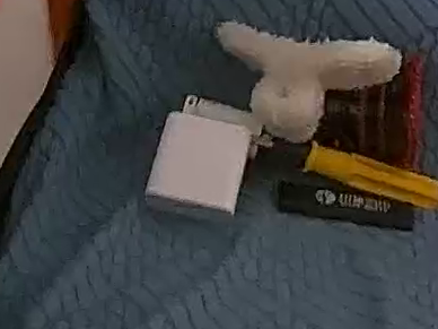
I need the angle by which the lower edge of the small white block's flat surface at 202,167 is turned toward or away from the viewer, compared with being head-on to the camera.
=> toward by 23 degrees
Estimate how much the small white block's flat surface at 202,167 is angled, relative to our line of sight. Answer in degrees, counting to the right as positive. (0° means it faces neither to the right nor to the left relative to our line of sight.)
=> 2
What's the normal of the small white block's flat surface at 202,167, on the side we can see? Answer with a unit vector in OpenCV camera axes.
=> x=0.06, y=-0.39, z=-0.92
